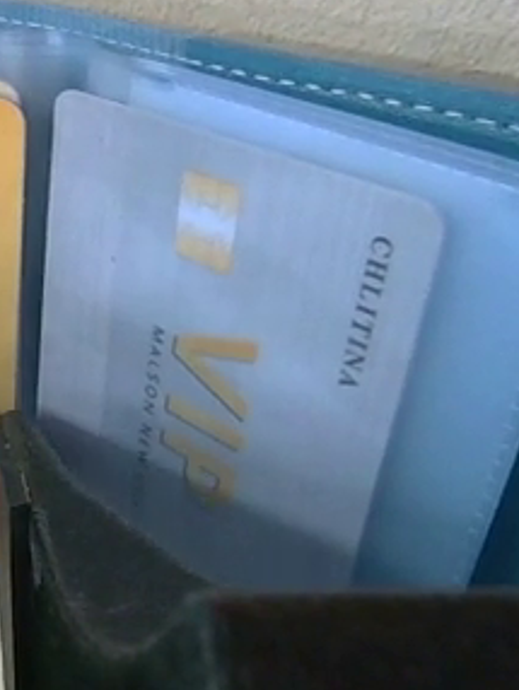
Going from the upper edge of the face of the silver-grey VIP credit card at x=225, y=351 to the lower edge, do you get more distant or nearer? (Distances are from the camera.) more distant
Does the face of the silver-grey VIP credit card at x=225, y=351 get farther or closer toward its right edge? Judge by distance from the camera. closer
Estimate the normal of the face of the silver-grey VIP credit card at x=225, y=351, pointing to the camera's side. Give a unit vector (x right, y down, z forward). [-0.54, 0.32, -0.78]
